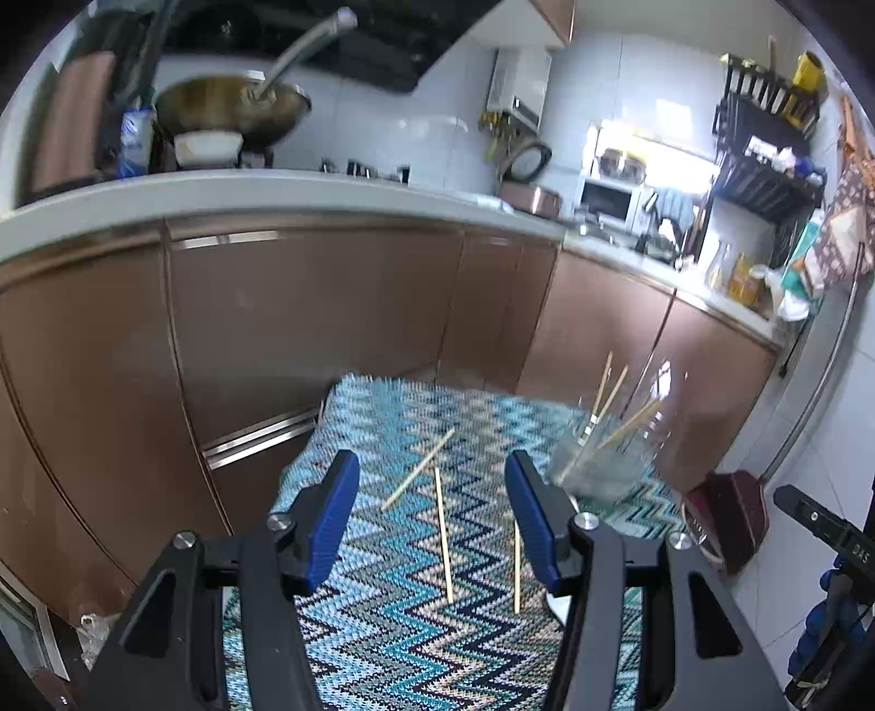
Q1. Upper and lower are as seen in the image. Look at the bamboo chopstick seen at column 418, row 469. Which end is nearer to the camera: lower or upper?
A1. lower

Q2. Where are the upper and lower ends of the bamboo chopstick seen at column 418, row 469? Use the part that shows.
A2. column 454, row 428 and column 381, row 510

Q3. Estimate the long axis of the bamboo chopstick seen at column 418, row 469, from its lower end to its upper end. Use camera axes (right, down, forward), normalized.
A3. [0.47, -0.34, 0.82]

